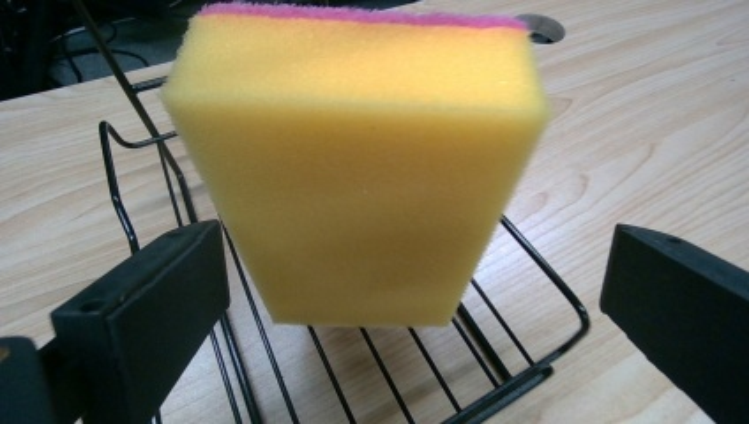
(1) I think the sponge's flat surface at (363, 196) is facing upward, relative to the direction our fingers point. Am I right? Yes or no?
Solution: No
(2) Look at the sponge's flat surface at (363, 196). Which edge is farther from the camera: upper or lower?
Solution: The lower edge
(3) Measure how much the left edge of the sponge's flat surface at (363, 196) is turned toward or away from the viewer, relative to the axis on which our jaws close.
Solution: 0°
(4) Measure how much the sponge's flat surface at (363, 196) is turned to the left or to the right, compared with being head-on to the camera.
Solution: 2° to the left
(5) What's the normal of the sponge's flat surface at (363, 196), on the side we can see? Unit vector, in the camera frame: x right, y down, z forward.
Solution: x=0.00, y=0.79, z=-0.61
